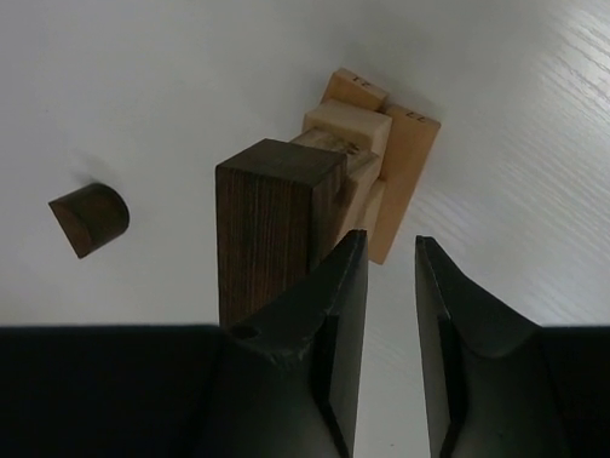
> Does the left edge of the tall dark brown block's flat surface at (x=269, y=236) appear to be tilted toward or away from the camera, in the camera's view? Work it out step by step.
Normal (right, down, forward): (-0.27, 0.47, -0.84)
Result: away
